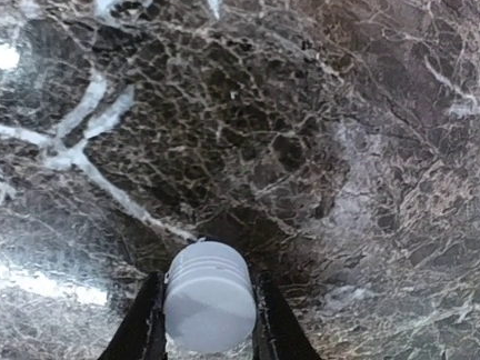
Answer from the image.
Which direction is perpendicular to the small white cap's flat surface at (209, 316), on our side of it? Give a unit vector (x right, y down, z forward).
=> (0.09, 0.30, -0.95)
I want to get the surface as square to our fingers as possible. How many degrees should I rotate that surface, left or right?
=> turn it 1° left
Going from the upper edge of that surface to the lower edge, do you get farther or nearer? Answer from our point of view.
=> farther
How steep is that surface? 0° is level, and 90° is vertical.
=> 5°
